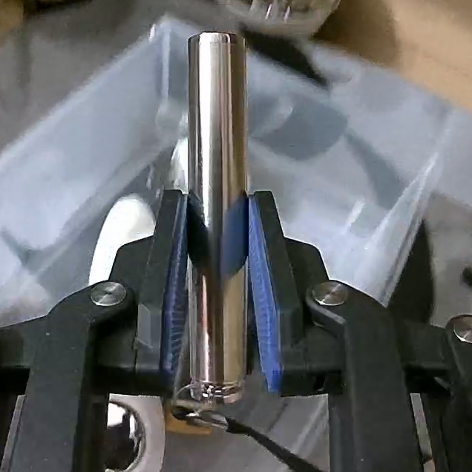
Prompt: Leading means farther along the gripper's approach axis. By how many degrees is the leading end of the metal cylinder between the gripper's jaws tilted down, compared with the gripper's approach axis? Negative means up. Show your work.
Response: Ends: upper (x=222, y=32); lower (x=212, y=402)
Axis, lower to upper (right, down, forward): x=0.03, y=-0.98, z=-0.21
Fingers: x=-0.04, y=-0.54, z=0.84
Result: -69

